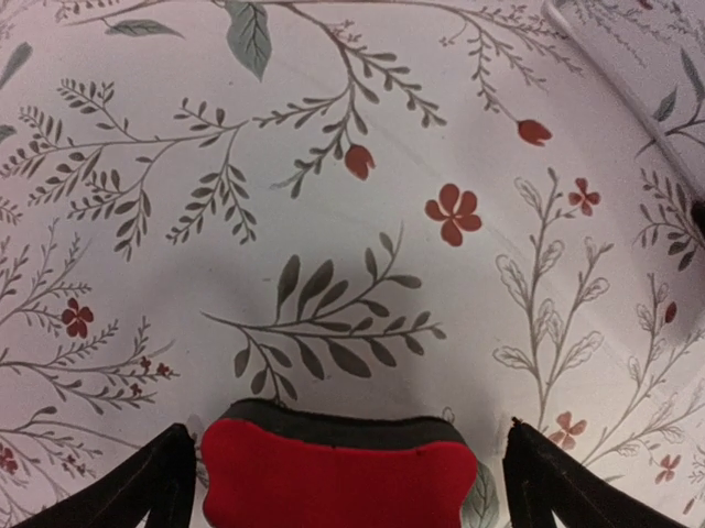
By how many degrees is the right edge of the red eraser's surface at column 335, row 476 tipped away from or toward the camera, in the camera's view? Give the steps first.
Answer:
Normal (right, down, forward): x=-0.01, y=-0.12, z=-0.99
Result: Toward by 4°
